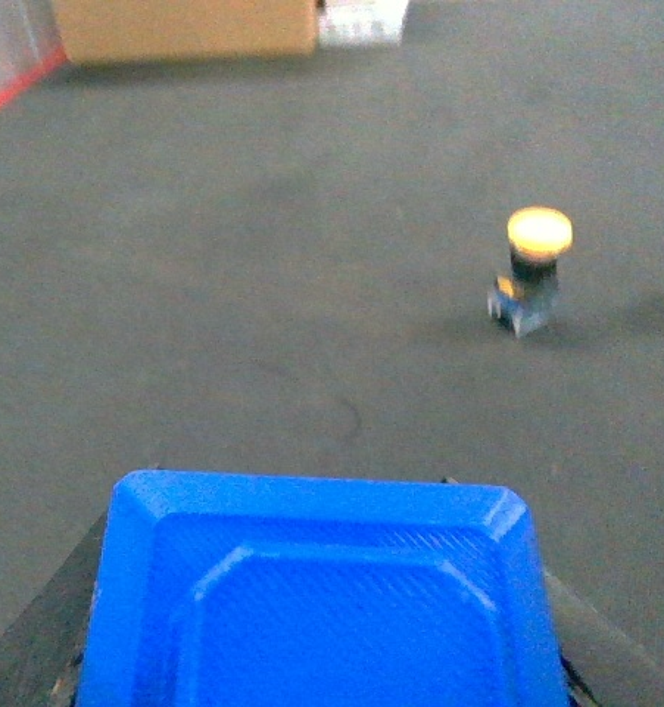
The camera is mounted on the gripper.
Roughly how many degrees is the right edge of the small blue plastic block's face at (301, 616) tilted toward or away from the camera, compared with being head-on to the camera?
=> 6° away
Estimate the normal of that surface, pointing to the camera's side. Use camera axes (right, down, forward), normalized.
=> (0.15, -0.42, -0.89)
